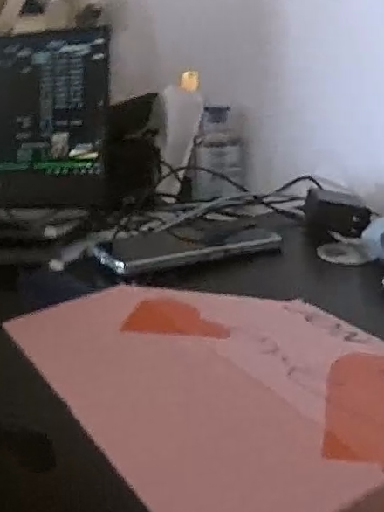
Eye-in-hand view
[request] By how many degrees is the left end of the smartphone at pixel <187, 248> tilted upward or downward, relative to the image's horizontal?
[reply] 7 deg down
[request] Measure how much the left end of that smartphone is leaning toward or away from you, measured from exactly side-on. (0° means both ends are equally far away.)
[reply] 23 deg toward
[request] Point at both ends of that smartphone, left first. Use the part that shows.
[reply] <93, 261> and <281, 237>
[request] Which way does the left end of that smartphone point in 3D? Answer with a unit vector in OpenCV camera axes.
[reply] x=-0.91, y=0.11, z=-0.39
